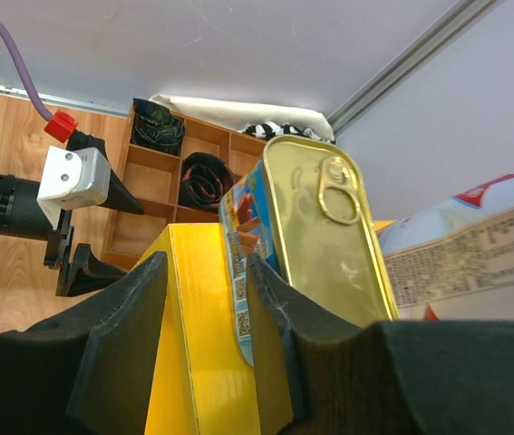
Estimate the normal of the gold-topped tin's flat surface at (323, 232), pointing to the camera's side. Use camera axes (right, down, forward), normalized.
x=0.47, y=-0.35, z=-0.81

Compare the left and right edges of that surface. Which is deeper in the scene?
Right

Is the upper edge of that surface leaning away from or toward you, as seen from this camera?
Away

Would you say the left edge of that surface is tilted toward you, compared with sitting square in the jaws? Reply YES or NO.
YES

